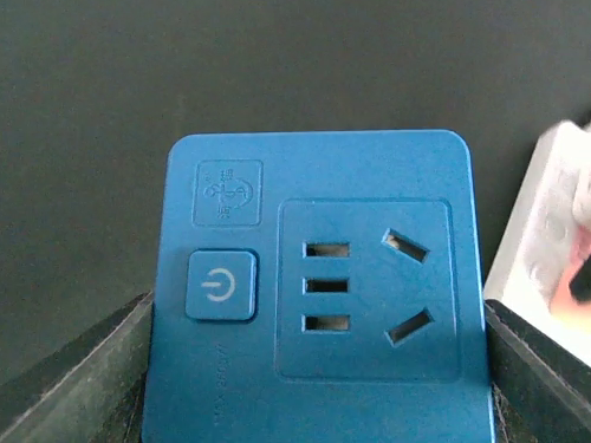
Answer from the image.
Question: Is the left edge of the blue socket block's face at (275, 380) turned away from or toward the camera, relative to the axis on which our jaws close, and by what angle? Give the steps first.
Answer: Normal (right, down, forward): (-0.11, -0.13, -0.99)
Line between the fingertips: (1.00, 0.01, -0.06)
Result: 3 degrees away from the camera

